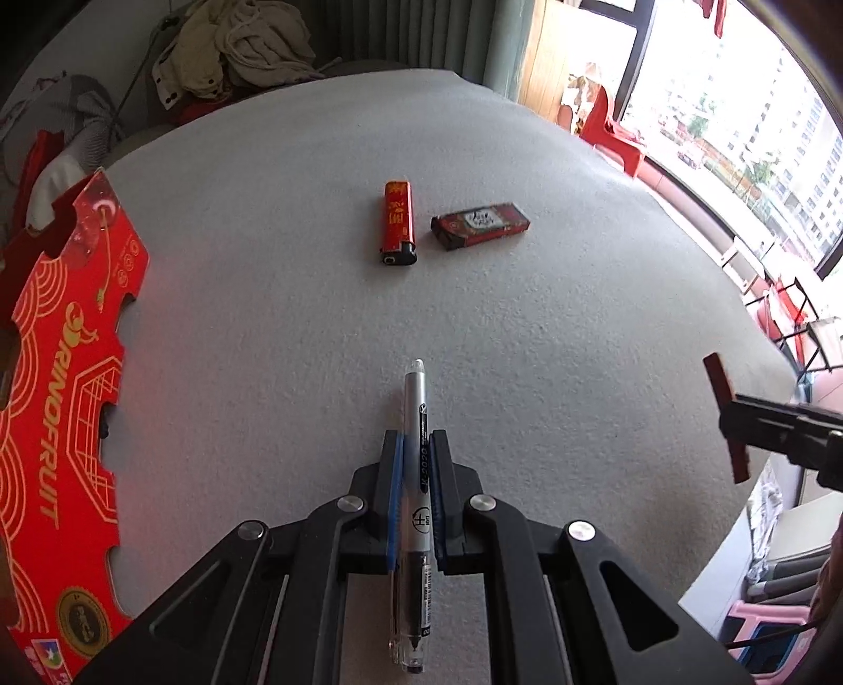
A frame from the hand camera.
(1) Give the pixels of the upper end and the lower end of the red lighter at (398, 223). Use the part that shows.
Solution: (397, 180) and (399, 266)
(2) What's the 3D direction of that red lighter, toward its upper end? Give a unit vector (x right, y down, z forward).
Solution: (-0.06, -0.88, 0.47)
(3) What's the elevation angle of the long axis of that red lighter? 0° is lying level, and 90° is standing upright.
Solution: 3°
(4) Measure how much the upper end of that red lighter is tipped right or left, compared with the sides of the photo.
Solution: 1° left
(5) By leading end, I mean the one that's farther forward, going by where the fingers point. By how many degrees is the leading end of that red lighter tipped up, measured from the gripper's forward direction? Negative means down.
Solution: 50
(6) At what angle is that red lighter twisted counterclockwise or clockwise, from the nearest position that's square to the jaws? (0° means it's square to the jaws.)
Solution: 3° counterclockwise
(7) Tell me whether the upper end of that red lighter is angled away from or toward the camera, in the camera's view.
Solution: away
